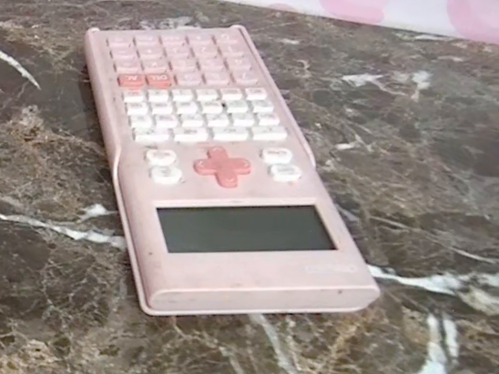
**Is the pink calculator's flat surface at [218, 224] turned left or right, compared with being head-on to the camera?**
right

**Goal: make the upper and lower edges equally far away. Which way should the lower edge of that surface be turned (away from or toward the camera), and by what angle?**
turn it 48 degrees away from the camera

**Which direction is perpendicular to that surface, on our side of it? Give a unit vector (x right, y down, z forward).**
x=0.26, y=-0.75, z=-0.61

